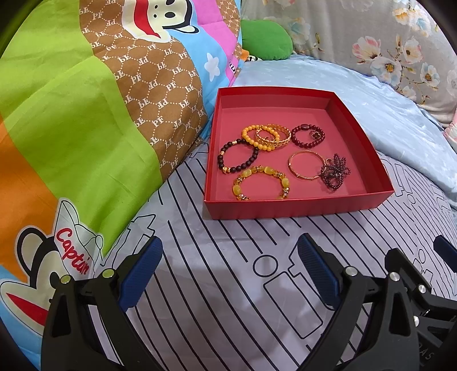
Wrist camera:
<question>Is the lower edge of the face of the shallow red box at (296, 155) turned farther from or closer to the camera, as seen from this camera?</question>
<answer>closer</answer>
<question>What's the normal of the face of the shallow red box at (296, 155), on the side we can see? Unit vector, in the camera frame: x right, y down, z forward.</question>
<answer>(-0.08, -0.54, -0.84)</answer>
